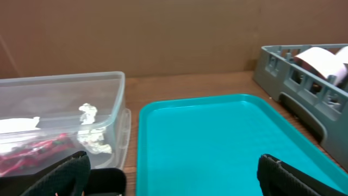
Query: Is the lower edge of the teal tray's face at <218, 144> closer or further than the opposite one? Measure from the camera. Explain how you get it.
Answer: Normal (right, down, forward): [-0.03, -0.86, -0.51]
Result: closer
